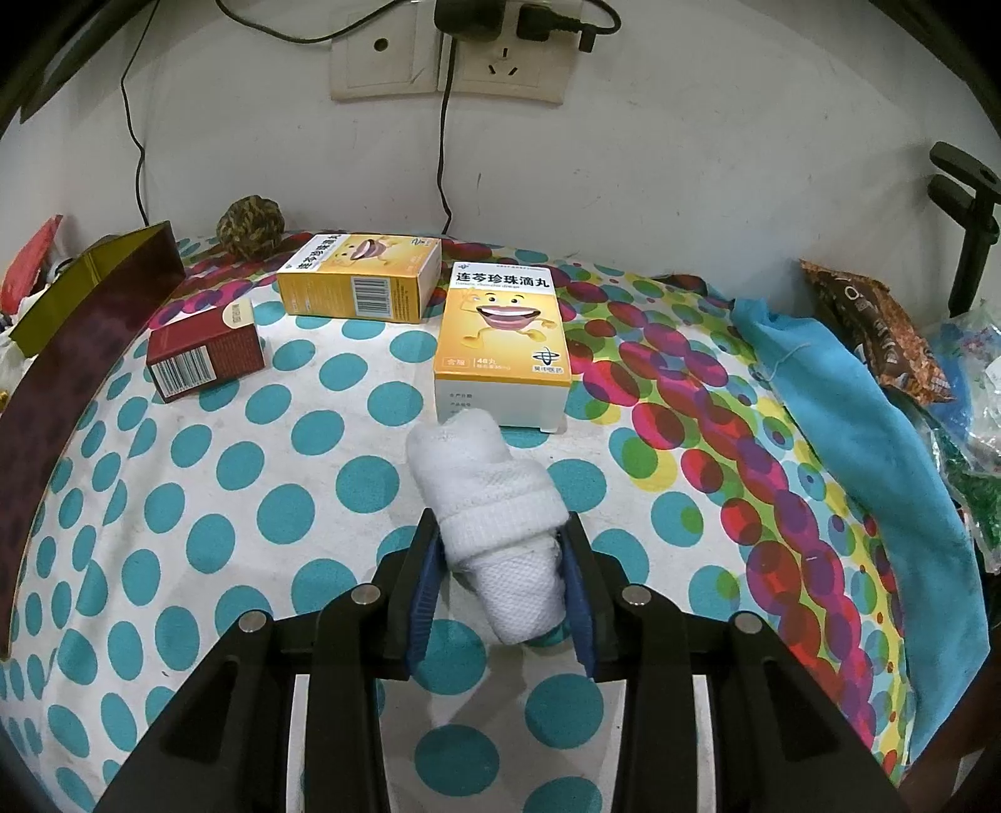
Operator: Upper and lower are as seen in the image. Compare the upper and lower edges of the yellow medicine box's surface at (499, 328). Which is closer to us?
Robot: Lower
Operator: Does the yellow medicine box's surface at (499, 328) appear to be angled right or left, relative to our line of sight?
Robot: Right
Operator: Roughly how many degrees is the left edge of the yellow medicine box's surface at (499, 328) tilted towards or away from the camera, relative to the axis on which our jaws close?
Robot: Towards by 5°
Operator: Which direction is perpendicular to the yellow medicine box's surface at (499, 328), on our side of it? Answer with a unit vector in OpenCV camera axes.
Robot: [0.09, -0.65, -0.76]
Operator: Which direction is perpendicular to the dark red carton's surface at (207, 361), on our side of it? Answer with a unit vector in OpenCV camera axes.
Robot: [0.56, 0.63, -0.53]
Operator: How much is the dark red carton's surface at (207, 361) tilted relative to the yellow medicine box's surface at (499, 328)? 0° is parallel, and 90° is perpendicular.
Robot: 87°
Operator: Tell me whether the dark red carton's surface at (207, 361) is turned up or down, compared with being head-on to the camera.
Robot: Down
